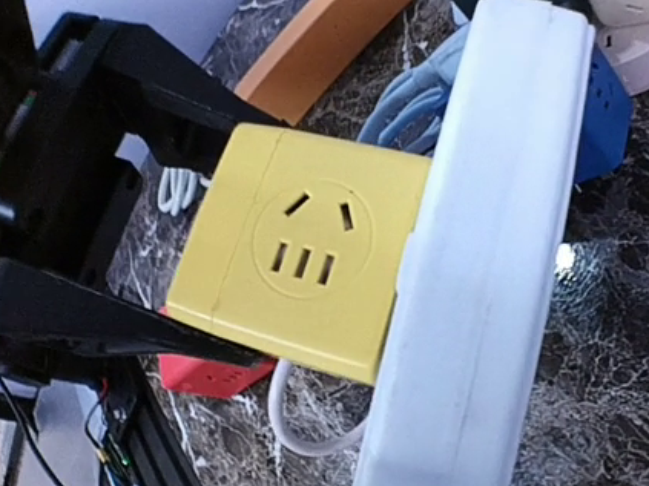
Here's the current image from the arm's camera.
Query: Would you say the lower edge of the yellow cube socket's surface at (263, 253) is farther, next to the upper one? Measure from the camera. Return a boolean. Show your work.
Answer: Normal (right, down, forward): (-0.27, -0.33, -0.90)
Result: False
